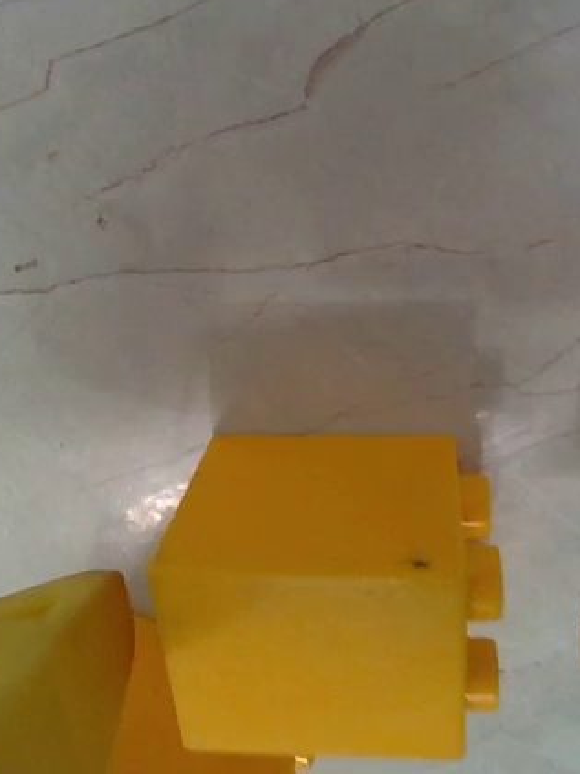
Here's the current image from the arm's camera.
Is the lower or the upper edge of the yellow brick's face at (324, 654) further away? the lower edge
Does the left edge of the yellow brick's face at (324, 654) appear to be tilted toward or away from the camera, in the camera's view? away from the camera
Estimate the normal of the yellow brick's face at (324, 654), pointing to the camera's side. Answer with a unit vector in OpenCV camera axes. [-0.18, 0.44, -0.88]
